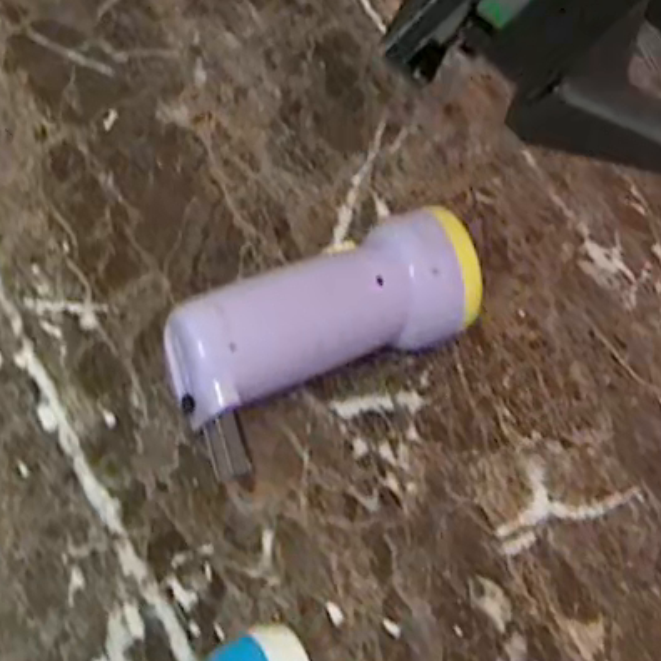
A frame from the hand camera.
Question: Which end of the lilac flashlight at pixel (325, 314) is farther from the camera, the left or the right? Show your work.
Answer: Ends: right (474, 251); left (169, 381)
Axis, left to right (right, down, forward): [0.85, -0.31, 0.43]
Result: right

